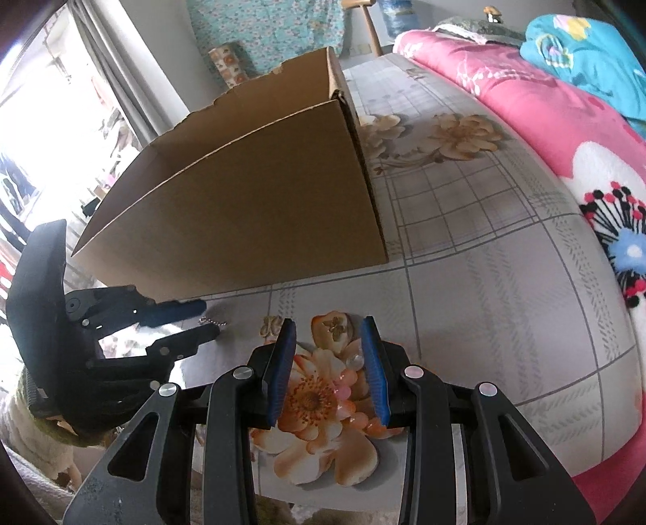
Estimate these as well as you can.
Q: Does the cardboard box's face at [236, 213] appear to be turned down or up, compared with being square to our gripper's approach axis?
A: down
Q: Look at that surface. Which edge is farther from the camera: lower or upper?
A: lower
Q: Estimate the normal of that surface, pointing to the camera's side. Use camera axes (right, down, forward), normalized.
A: x=0.01, y=0.85, z=-0.53
